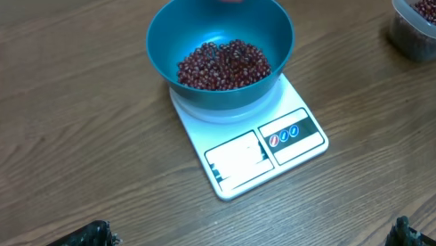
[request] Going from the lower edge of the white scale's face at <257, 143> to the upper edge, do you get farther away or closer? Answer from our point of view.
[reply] farther away
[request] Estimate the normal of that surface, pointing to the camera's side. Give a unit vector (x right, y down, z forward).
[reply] [-0.06, -0.43, -0.90]
